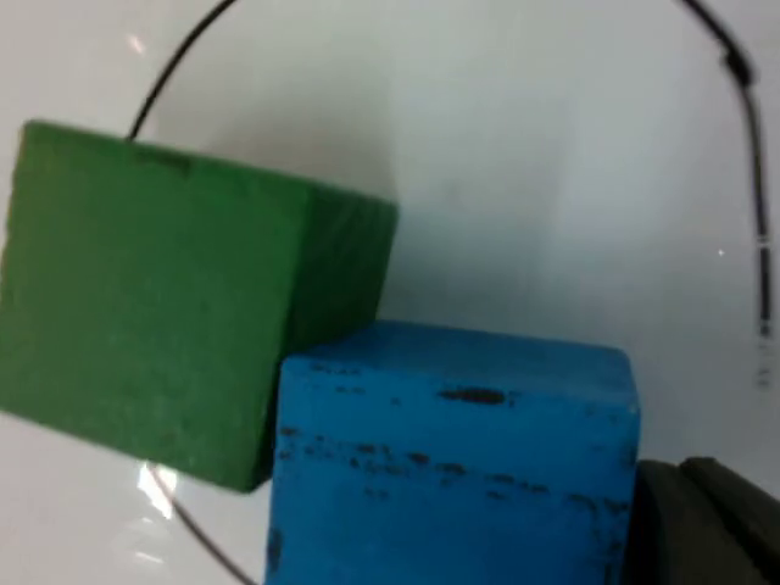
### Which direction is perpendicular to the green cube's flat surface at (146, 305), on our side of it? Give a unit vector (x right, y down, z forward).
[-0.29, 0.00, -0.96]

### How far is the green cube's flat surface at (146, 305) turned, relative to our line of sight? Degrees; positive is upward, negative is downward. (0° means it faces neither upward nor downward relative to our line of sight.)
-2

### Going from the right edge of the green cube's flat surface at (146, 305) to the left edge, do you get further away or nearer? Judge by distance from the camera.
further away

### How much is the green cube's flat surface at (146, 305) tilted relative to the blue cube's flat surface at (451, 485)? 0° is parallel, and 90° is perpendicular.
3 deg

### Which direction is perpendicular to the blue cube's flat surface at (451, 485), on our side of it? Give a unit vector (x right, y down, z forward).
[-0.23, 0.01, -0.97]

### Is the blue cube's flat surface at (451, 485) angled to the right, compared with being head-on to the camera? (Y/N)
N

